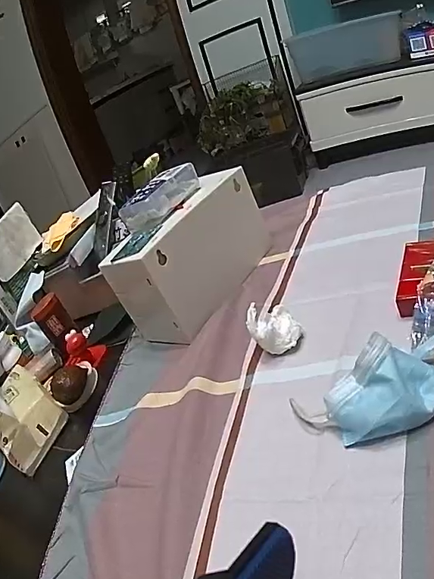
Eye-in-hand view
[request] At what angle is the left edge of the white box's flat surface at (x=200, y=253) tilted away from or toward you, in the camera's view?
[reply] 42 degrees toward.
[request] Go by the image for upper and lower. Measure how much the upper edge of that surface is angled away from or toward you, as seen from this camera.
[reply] 4 degrees away.
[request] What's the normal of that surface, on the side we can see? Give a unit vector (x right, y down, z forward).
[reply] [0.70, -0.01, -0.71]
